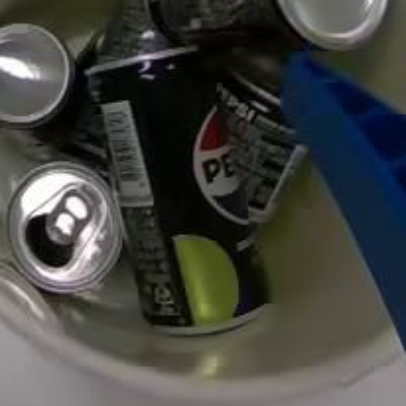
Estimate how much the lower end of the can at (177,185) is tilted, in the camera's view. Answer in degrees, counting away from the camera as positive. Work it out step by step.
Ends: lower (204,333); upper (154,55)
Axis, upper to lower (right, down, forward): (0.15, 0.99, 0.08)
Result: 3
